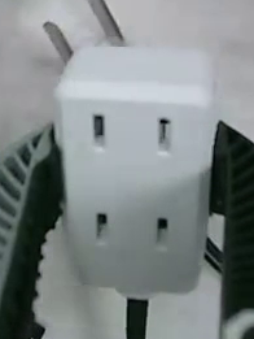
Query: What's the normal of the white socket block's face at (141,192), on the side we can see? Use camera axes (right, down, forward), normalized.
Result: (-0.11, 0.53, -0.84)
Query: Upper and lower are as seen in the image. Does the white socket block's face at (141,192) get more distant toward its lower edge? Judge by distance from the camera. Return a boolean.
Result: true
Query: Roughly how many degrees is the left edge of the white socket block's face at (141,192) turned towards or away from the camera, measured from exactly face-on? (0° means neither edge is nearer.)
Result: away by 6 deg
